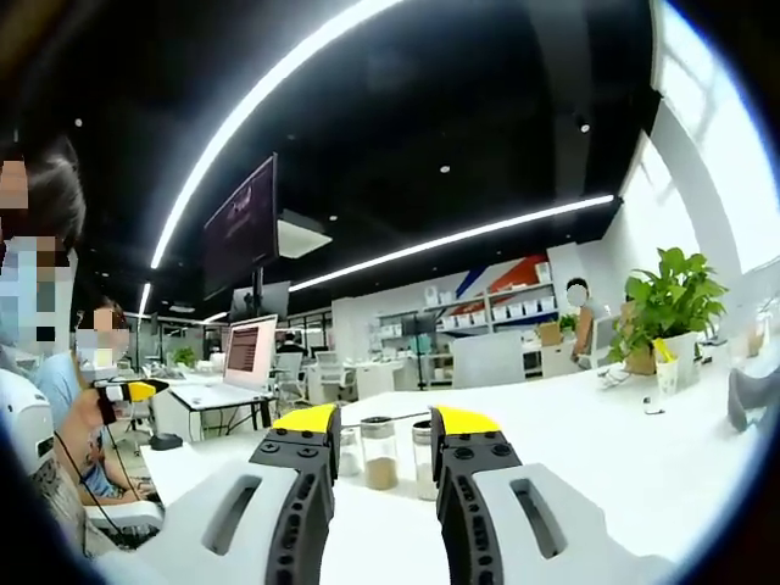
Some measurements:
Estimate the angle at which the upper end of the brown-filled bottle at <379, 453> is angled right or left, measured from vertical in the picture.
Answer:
left by 4 deg
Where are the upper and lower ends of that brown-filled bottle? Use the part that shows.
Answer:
<377, 416> and <382, 489>
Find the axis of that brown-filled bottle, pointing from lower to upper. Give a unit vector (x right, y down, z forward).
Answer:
x=-0.06, y=-0.98, z=0.19
